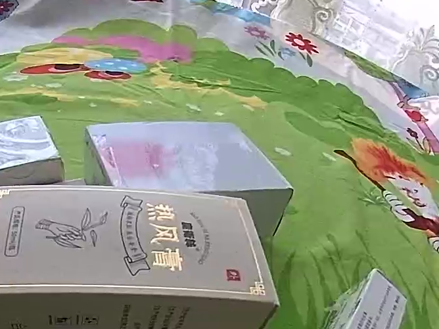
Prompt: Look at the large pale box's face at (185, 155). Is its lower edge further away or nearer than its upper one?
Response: nearer

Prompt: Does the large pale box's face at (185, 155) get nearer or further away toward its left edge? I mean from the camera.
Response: nearer

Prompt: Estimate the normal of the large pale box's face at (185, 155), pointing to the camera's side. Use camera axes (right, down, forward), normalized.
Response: (0.25, -0.81, -0.53)

